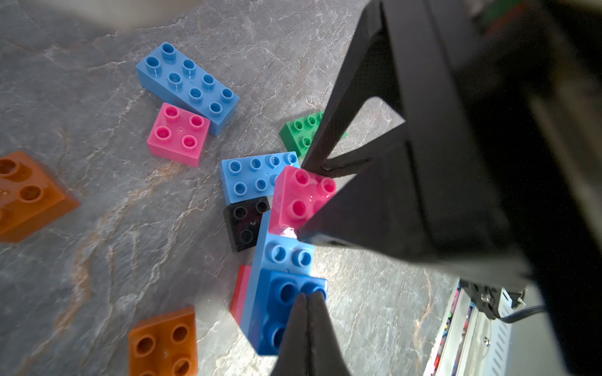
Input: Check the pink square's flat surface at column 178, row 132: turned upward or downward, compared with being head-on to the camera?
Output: Upward
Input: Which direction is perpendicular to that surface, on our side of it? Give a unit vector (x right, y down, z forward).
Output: [0.38, -0.18, -0.91]
